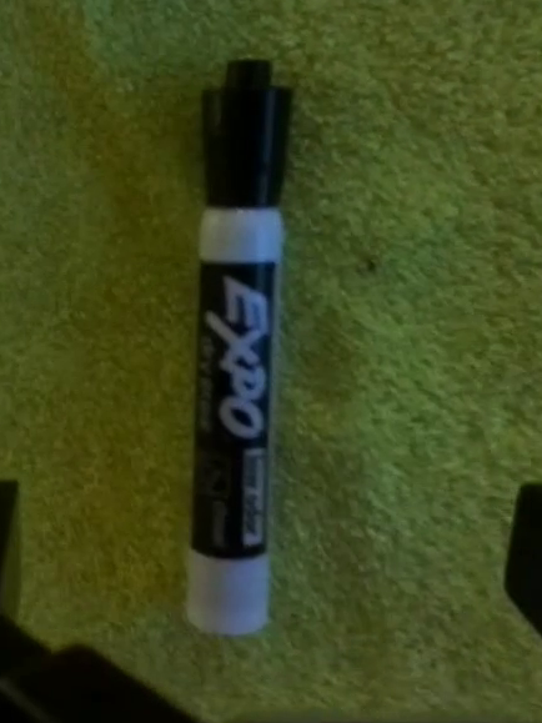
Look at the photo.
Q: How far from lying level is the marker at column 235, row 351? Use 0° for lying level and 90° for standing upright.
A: 3 degrees
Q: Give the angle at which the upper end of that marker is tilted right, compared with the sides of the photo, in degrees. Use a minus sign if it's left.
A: 2
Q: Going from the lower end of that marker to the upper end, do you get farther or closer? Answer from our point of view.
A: closer
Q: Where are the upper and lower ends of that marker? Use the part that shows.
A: column 246, row 60 and column 226, row 634
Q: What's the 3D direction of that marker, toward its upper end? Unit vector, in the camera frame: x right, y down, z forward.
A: x=0.04, y=-0.98, z=-0.20
